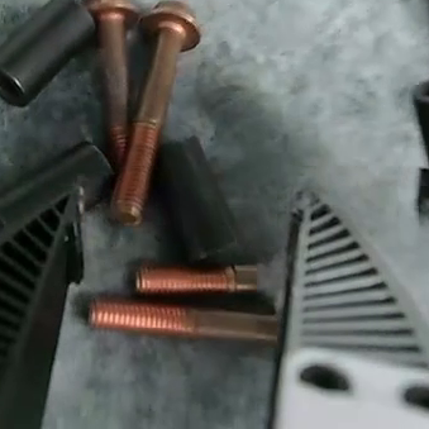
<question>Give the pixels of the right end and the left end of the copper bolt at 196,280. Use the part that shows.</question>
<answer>258,280 and 135,280</answer>
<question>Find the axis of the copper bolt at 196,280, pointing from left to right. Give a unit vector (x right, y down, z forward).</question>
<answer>(0.94, 0.01, 0.35)</answer>
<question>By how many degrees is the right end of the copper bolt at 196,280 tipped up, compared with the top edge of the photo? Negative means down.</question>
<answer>0</answer>
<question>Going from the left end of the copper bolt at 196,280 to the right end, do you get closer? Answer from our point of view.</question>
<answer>No</answer>
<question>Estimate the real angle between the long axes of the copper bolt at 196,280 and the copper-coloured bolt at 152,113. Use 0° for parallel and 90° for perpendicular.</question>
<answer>73°</answer>
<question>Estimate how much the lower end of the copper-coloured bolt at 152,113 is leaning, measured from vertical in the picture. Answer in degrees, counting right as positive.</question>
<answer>-15</answer>
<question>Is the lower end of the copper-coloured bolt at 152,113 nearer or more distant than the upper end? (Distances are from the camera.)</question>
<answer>Nearer</answer>
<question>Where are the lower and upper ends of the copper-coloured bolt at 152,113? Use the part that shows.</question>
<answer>122,222 and 181,2</answer>
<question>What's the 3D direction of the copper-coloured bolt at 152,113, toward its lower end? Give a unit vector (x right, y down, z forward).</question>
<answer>(-0.18, 0.91, -0.36)</answer>
